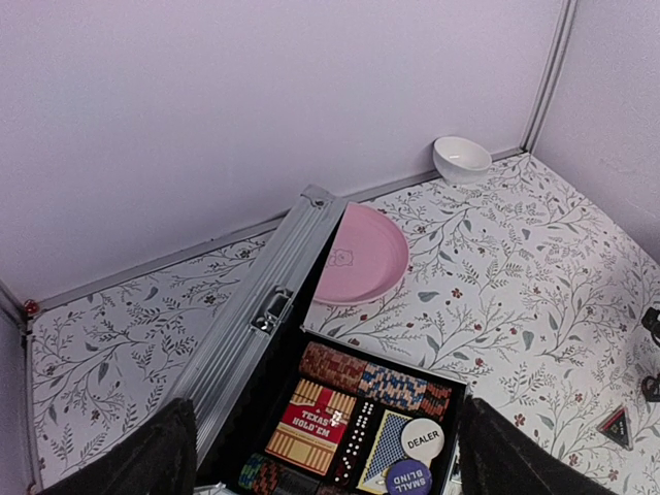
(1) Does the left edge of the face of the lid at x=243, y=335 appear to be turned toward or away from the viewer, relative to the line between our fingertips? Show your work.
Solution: Normal (right, down, forward): [0.28, -0.58, -0.76]
Line between the fingertips: [1.00, 0.00, 0.00]
Result: toward the viewer
